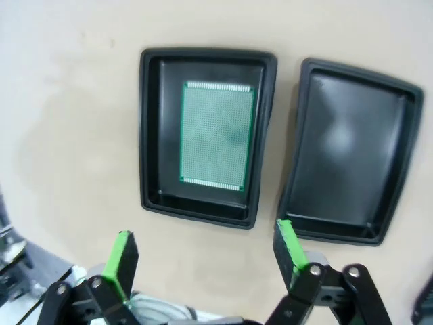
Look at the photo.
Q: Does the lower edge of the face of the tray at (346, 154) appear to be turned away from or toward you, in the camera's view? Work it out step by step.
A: Normal (right, down, forward): x=-0.23, y=0.29, z=-0.93
Result: away
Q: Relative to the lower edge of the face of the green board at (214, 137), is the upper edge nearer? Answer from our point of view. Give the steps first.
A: Normal (right, down, forward): x=-0.22, y=0.29, z=-0.93
Result: yes
